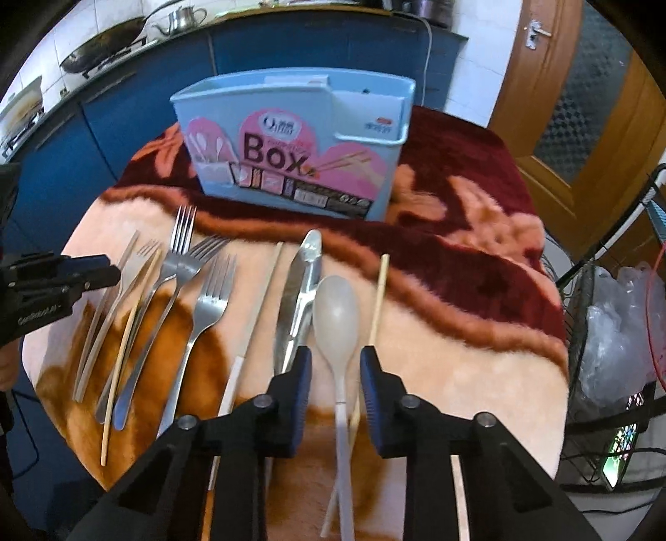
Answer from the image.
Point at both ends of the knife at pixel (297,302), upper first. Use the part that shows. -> (316,229) and (280,375)
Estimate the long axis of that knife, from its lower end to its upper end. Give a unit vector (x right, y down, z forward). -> x=0.17, y=-0.84, z=0.51
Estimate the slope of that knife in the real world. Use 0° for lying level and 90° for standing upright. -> 1 degree
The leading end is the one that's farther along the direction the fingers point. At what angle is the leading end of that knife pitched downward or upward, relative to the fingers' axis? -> 48 degrees up
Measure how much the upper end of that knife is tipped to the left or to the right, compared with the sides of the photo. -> 14 degrees right
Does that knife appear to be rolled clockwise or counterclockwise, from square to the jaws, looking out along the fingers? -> CW
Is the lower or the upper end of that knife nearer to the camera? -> lower
